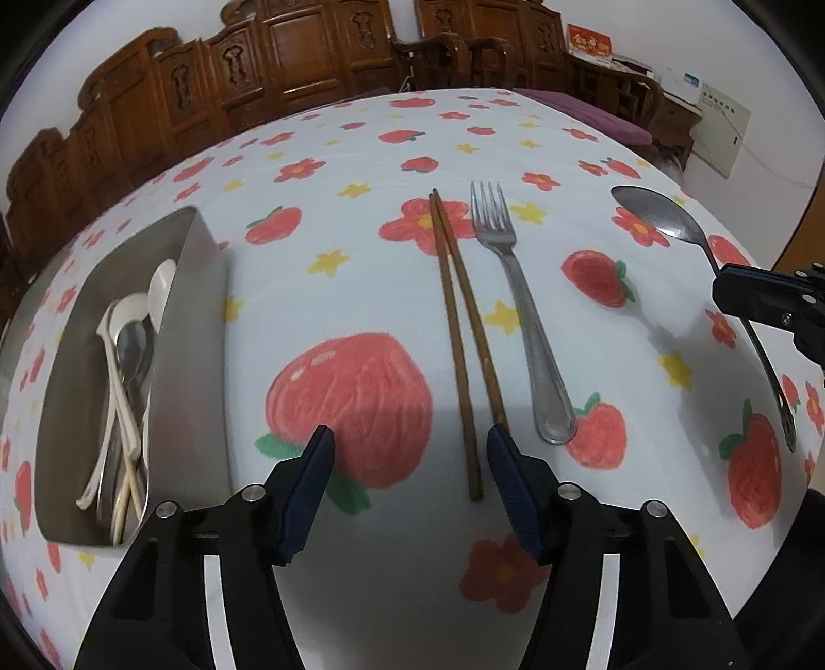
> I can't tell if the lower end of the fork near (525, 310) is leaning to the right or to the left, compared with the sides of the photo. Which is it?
To the right.
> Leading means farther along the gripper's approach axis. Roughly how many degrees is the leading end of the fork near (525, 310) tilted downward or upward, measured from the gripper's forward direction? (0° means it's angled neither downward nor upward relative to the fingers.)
42° upward.
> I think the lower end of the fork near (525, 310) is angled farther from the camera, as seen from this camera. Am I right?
No.
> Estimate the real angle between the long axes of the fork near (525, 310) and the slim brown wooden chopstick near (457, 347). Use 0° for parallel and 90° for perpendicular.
0°.
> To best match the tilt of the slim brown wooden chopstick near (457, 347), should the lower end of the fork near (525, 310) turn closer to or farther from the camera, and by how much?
0°.
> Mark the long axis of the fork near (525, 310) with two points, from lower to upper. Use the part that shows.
(561, 444) and (474, 181)
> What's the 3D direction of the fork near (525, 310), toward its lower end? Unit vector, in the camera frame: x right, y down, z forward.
[0.05, 0.82, -0.57]
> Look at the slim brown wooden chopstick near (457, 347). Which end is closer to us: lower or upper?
The lower end.
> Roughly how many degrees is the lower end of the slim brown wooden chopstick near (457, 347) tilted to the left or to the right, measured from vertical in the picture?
8° to the right.
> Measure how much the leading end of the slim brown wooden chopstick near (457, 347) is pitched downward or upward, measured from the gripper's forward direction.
43° upward.
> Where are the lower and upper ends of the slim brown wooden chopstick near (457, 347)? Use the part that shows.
(476, 500) and (430, 194)
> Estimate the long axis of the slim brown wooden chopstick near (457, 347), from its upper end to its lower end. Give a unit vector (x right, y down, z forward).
[0.05, 0.82, -0.57]
